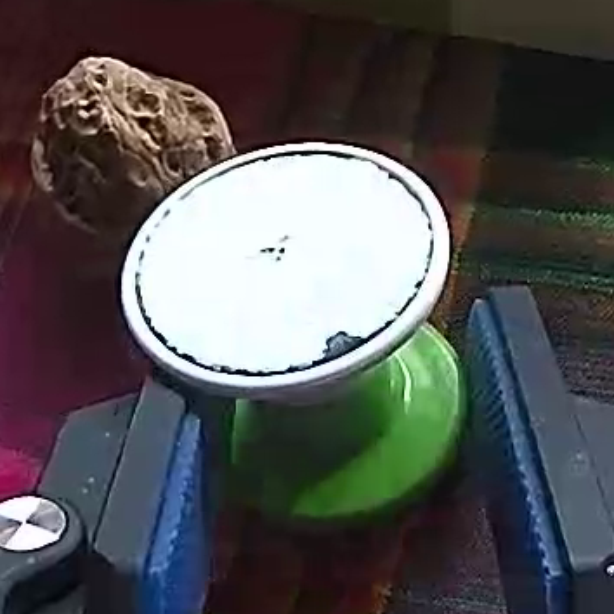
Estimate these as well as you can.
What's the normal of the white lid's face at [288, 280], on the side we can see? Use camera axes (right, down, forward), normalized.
x=-0.19, y=-0.60, z=-0.78
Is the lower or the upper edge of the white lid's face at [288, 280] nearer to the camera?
Lower.
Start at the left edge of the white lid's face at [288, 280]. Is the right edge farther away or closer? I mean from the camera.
Closer.
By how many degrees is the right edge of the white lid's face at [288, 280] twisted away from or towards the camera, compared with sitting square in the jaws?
Towards by 10 degrees.
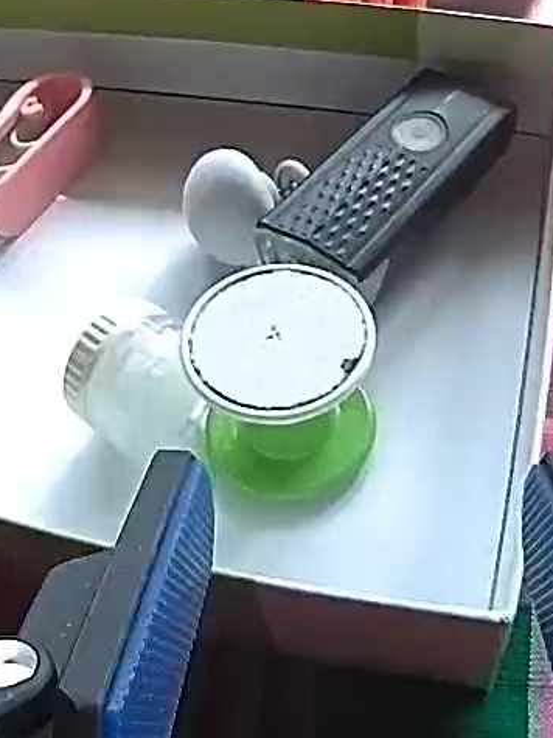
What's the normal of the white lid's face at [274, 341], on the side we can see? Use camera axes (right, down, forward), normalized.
x=-0.09, y=-0.58, z=-0.81
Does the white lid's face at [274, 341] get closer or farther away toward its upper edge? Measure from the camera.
Farther away.
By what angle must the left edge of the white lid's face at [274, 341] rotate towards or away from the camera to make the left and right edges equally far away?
Turn it towards the camera by 7 degrees.
